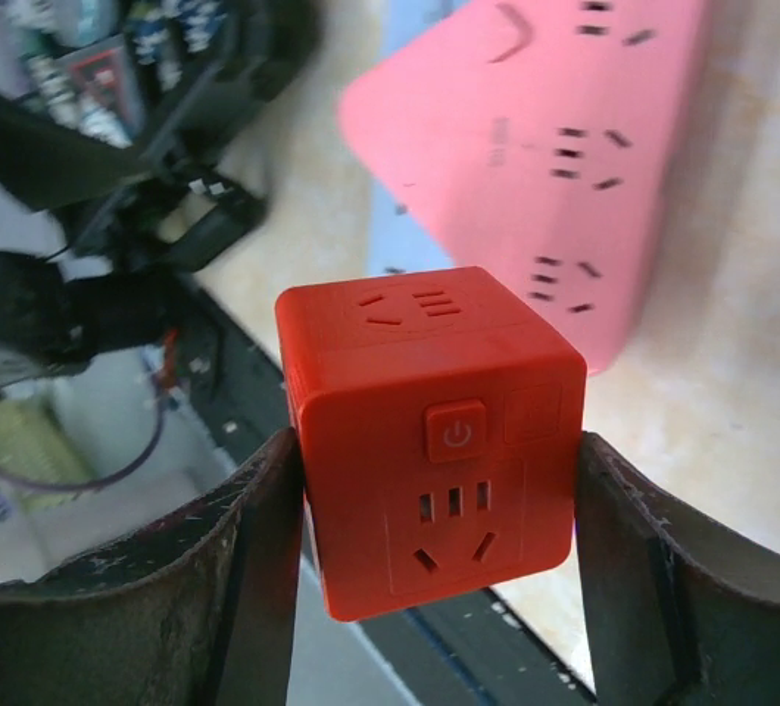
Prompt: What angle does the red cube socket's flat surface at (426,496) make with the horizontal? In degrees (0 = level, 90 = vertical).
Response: 60 degrees

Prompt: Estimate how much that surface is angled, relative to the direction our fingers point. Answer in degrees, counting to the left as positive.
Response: -17

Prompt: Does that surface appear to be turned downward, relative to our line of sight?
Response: yes

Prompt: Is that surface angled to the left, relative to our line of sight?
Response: no

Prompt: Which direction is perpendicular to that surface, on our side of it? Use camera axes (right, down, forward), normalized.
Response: (0.18, 0.39, -0.90)

